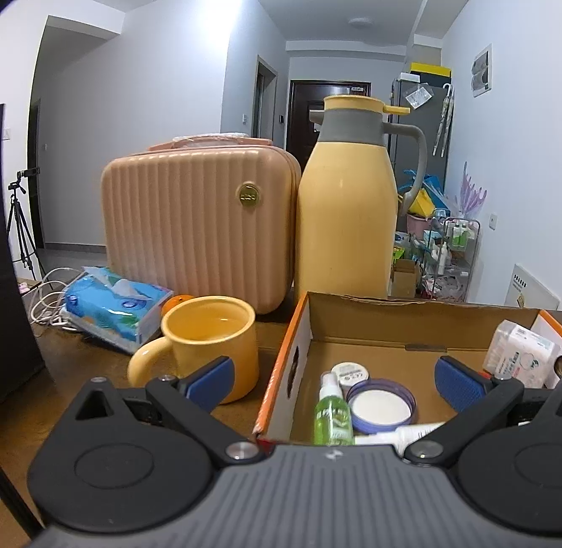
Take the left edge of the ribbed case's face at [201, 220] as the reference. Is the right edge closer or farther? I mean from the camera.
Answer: Closer
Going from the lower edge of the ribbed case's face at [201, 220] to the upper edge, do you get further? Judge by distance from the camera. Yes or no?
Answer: No
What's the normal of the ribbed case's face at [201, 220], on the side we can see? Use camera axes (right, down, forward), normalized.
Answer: [-0.19, 0.36, -0.91]
